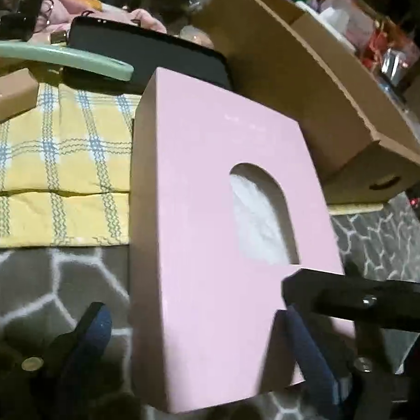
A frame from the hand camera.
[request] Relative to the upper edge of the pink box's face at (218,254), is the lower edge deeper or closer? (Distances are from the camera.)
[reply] Closer.
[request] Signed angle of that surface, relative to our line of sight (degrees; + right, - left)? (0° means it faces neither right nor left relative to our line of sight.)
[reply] 32
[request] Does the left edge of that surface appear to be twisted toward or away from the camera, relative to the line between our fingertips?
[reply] Toward.
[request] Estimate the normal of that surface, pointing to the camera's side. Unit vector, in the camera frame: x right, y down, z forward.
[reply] (0.49, -0.42, -0.77)
